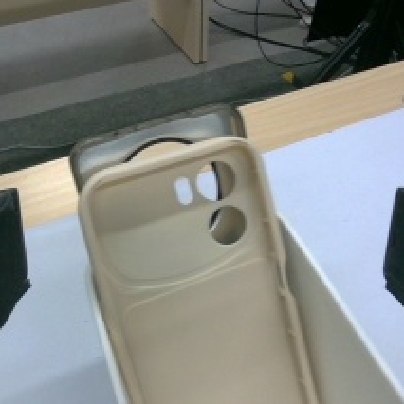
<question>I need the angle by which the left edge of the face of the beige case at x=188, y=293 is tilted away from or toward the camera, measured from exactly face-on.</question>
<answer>Toward the camera by 16 deg.</answer>
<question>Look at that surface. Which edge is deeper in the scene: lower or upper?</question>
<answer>The lower edge.</answer>
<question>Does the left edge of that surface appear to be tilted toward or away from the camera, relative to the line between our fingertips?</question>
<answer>Toward the camera.</answer>
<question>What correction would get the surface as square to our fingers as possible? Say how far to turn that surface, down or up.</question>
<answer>Turn it down by 13 deg.</answer>
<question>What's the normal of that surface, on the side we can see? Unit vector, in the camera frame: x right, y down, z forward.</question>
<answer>x=0.29, y=0.13, z=-0.95</answer>
